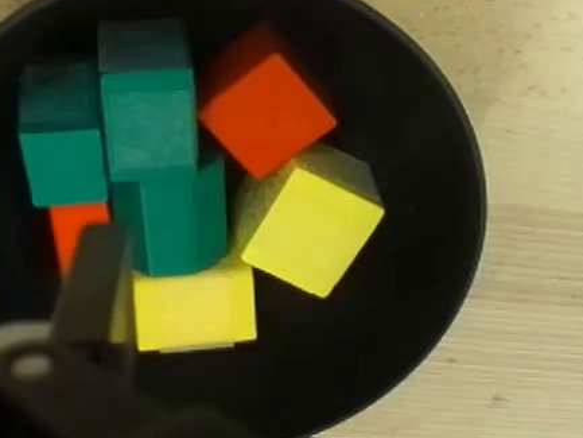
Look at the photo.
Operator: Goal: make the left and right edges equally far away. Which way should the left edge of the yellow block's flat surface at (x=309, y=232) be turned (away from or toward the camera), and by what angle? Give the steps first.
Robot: Normal (right, down, forward): x=0.08, y=0.37, z=-0.92
Result: Turn it away from the camera by 6°.
